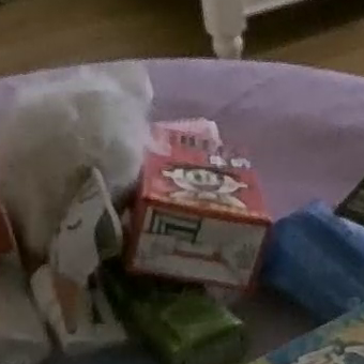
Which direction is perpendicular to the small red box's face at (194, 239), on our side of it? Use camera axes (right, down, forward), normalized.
x=0.10, y=0.39, z=-0.91
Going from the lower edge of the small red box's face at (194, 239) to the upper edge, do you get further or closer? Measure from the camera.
Closer
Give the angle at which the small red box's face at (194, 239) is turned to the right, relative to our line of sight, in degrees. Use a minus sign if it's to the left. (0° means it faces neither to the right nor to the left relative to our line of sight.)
7
